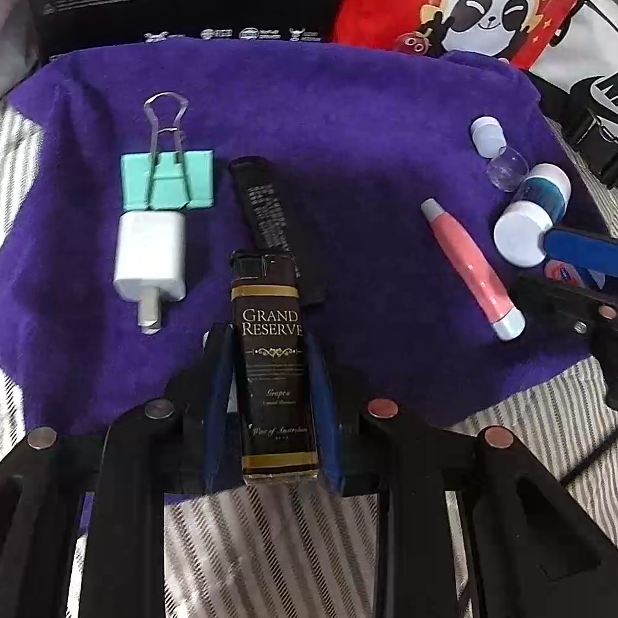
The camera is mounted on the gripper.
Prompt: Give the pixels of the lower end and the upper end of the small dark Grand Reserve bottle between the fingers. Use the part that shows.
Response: (x=279, y=482) and (x=263, y=250)

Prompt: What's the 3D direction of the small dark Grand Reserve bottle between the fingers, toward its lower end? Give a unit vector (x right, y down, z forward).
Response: (0.11, 0.95, -0.28)

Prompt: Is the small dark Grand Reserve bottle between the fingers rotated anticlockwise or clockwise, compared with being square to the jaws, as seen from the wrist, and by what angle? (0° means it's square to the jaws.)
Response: 5° anticlockwise

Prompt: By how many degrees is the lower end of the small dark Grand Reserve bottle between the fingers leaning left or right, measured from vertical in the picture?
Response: 4° right

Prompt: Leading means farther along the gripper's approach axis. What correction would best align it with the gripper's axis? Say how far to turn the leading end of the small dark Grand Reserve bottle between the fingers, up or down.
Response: Turn it 47° down

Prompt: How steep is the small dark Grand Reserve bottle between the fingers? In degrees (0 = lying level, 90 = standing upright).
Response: 1°

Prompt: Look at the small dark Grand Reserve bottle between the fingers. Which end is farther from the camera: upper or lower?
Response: Upper

